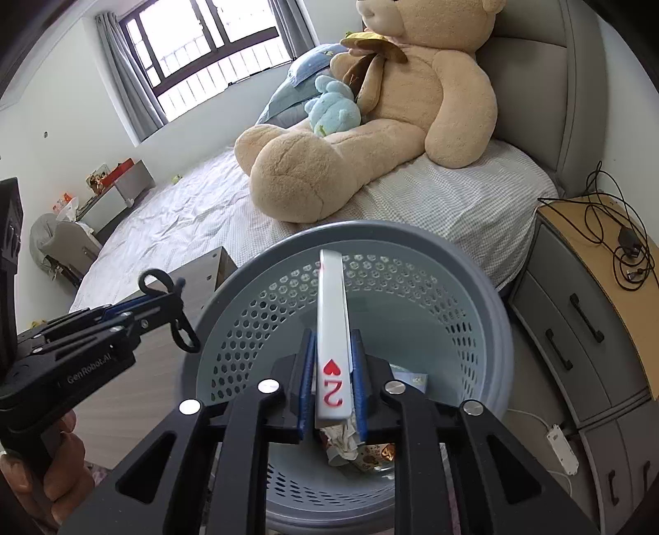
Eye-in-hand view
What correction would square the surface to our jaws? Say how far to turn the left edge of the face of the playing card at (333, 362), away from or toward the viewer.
Turn it away from the viewer by 8 deg
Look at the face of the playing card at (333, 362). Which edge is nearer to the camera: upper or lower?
The lower edge
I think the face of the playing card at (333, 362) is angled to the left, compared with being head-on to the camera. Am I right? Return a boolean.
False
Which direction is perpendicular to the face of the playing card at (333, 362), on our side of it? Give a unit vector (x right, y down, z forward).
(0.14, -0.73, -0.66)
